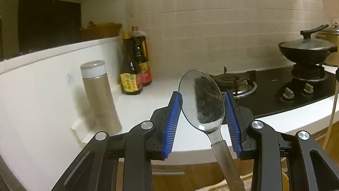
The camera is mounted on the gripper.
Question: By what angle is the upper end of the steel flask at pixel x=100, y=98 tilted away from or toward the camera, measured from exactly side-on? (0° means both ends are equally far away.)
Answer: Toward by 21 deg.

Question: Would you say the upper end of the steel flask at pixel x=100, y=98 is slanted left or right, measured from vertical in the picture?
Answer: Left.

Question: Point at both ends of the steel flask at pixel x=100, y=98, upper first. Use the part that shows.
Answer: x=90, y=61 and x=113, y=134

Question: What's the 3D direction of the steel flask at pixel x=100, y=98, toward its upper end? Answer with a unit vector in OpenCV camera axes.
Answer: (-0.16, -0.90, -0.40)

